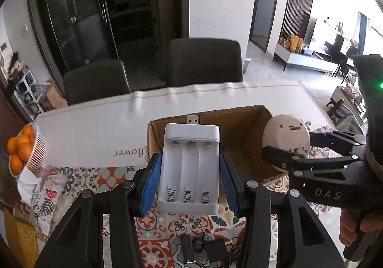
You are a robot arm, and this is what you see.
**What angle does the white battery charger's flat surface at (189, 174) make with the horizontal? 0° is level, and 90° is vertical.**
10°.

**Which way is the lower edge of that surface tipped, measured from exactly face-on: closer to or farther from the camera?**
Closer to the camera.

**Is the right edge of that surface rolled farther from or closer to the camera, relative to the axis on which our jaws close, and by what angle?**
1° closer to the camera.

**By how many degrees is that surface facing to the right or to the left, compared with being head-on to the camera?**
0°.

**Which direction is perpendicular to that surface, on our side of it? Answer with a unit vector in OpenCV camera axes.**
x=0.01, y=-0.41, z=-0.91

